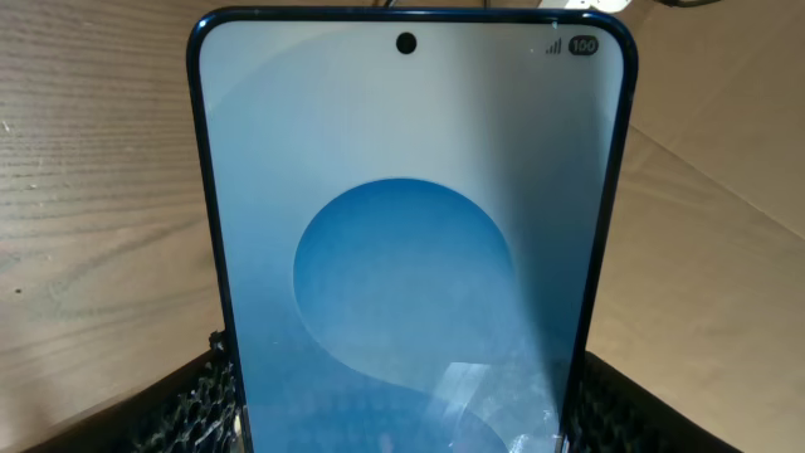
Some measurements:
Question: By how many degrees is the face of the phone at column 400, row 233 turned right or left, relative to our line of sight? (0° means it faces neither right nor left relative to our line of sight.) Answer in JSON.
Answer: {"direction": "left", "degrees": 2}

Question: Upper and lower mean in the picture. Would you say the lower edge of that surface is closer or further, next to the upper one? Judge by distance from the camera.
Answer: Further

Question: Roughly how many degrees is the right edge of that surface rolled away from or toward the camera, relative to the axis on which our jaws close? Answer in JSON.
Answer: {"direction": "toward", "degrees": 1}

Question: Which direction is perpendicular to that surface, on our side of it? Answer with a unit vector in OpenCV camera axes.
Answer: [-0.03, 0.30, -0.95]

